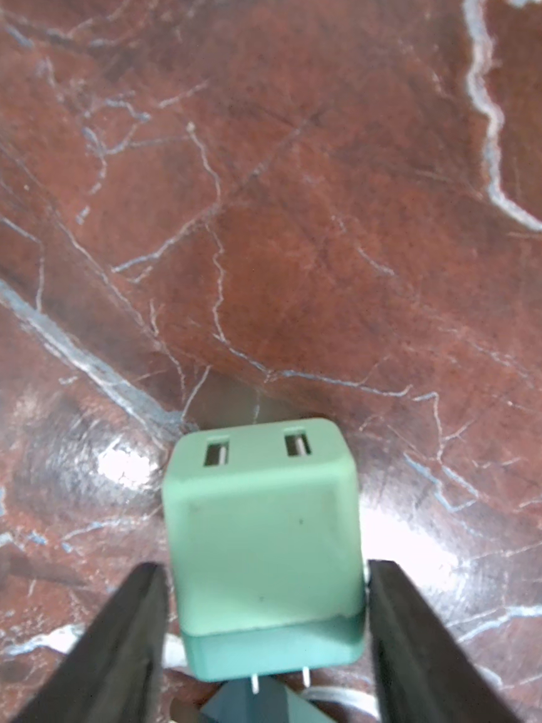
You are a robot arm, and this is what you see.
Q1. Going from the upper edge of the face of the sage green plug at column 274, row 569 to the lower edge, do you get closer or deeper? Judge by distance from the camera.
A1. Deeper

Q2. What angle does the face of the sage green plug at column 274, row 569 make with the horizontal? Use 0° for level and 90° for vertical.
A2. 6°

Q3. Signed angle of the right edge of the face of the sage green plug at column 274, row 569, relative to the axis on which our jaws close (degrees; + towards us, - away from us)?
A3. -2

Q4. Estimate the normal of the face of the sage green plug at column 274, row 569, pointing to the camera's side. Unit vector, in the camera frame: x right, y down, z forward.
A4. (0.06, 0.19, -0.98)

